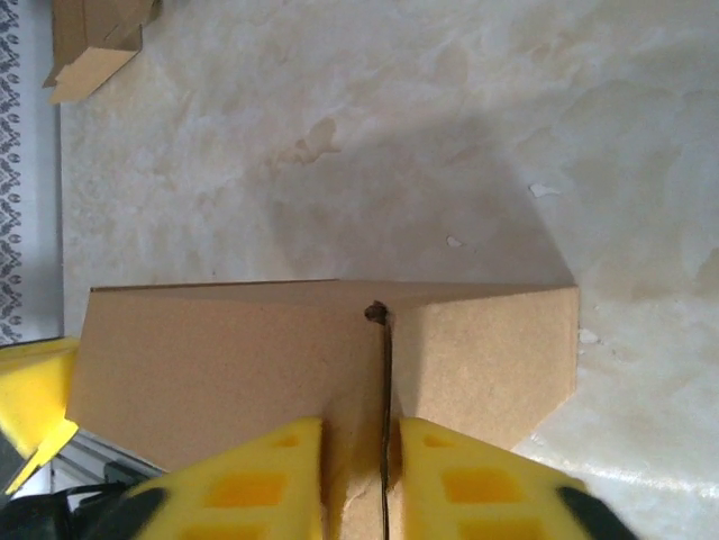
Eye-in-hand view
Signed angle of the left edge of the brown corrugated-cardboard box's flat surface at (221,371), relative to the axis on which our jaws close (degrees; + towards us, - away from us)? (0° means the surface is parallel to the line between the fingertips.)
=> -38
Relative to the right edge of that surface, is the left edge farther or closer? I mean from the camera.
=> farther
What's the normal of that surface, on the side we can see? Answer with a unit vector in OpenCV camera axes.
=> (-0.62, -0.14, -0.77)
